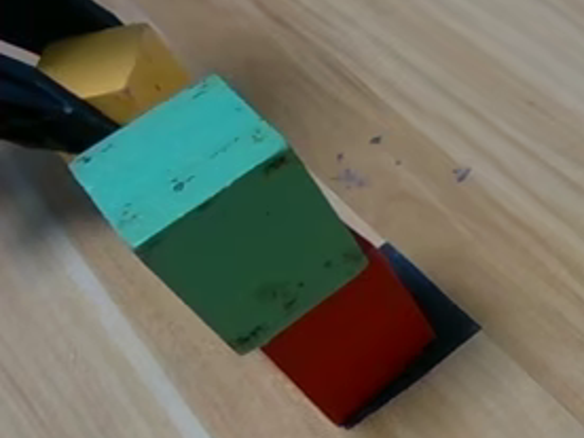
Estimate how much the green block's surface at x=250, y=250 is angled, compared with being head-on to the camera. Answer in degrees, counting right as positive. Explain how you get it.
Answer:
Normal (right, down, forward): (0.40, 0.40, -0.82)
Result: 24
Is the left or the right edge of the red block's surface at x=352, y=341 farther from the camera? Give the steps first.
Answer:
Normal (right, down, forward): (0.46, 0.34, -0.82)
Result: right
